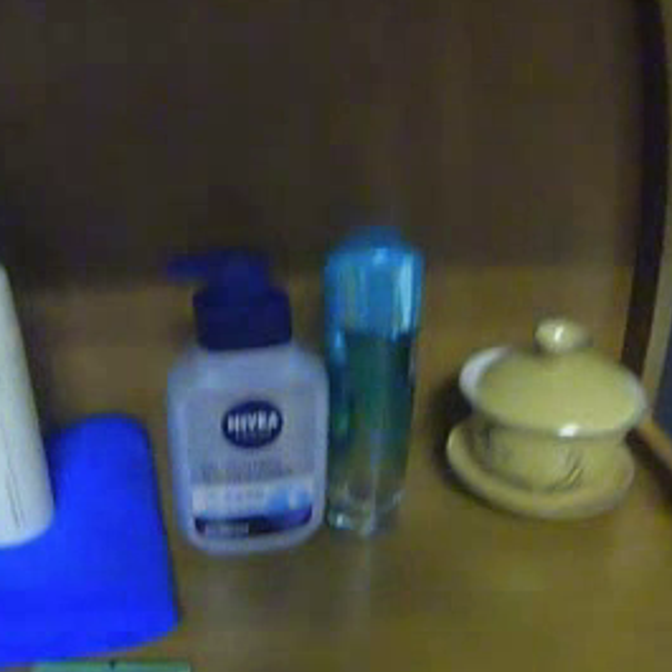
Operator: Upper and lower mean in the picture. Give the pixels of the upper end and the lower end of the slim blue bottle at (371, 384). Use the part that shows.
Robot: (370, 231) and (363, 537)
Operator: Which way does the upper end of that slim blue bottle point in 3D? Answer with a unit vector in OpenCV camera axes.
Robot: (-0.01, -0.88, -0.47)
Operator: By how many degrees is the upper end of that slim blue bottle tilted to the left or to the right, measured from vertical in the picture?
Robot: to the right by 1 deg
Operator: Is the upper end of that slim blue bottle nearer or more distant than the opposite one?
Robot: nearer
